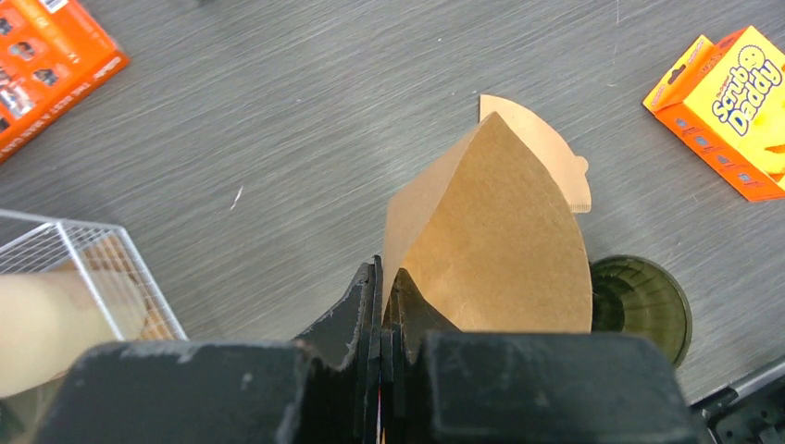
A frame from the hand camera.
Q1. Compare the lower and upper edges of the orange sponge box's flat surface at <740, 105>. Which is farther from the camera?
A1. Upper

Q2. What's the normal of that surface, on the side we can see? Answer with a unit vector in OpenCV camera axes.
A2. x=0.07, y=-0.08, z=-0.99

